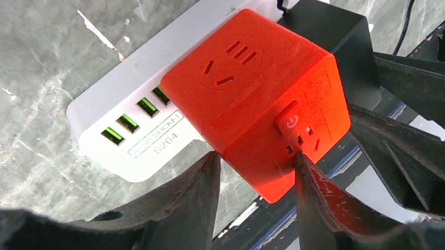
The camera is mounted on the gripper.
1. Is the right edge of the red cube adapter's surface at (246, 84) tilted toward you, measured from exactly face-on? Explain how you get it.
Normal (right, down, forward): [-0.44, -0.50, -0.75]
Result: yep
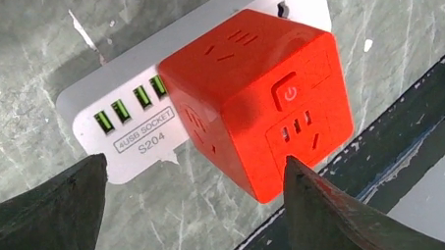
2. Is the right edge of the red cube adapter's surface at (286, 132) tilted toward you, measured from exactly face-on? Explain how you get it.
Normal (right, down, forward): [0.52, 0.36, -0.77]
Result: nope
